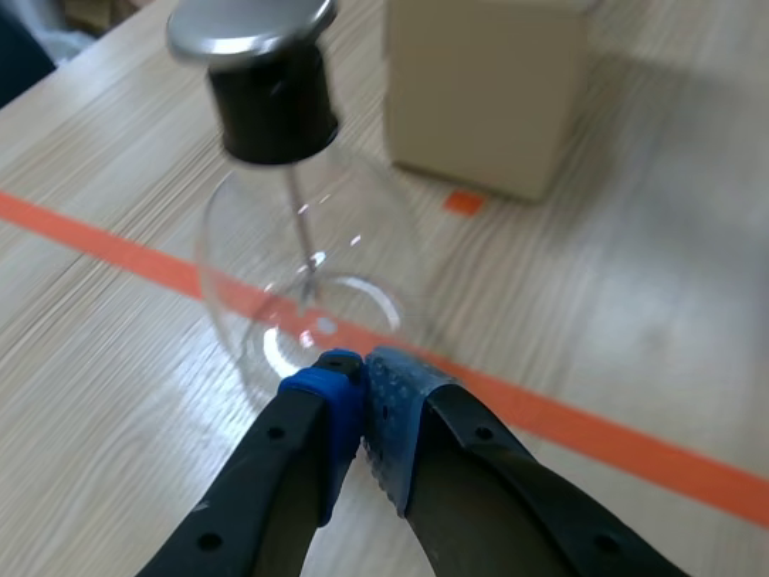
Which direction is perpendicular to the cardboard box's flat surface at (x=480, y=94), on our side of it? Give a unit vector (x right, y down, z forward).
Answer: [-0.49, 0.64, -0.59]
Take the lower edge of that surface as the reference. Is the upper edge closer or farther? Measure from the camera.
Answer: Closer.
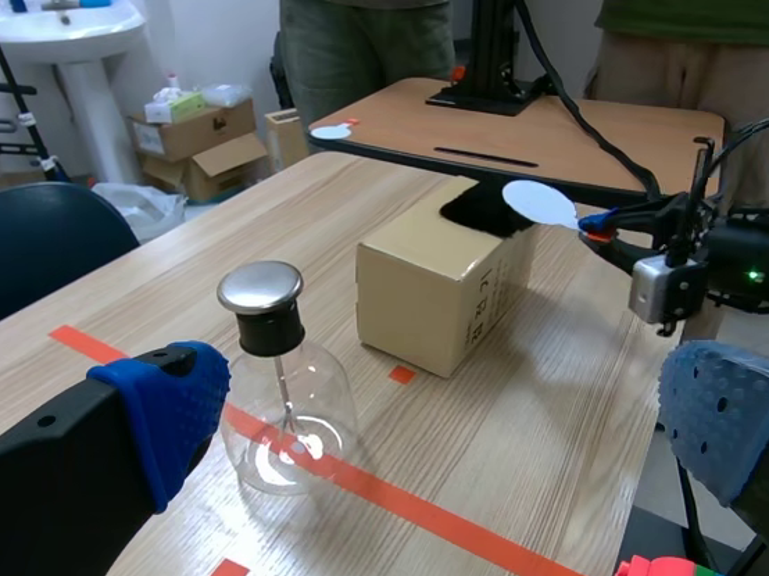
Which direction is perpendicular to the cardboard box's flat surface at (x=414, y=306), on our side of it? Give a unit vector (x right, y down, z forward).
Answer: [-0.56, 0.43, -0.71]
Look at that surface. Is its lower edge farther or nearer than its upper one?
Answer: Farther.
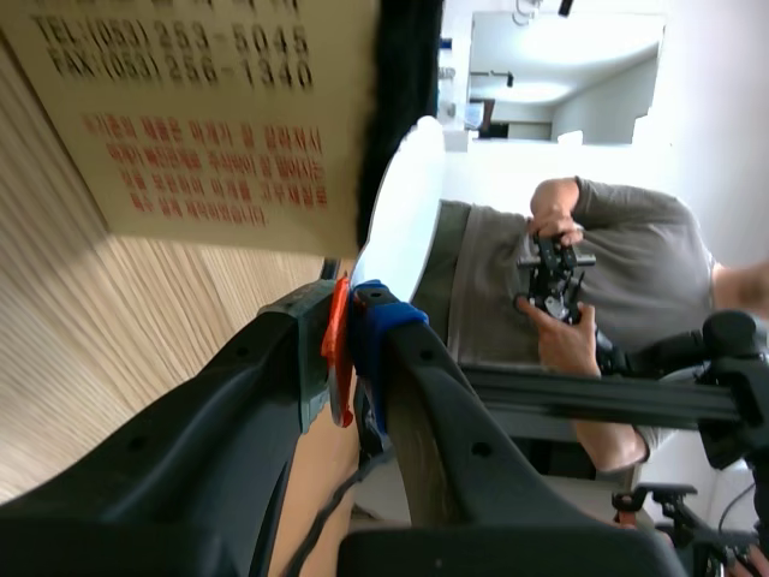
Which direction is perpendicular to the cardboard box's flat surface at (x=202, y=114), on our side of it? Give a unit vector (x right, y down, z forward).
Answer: [-0.21, 0.69, -0.69]
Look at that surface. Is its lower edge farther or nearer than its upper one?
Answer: Farther.
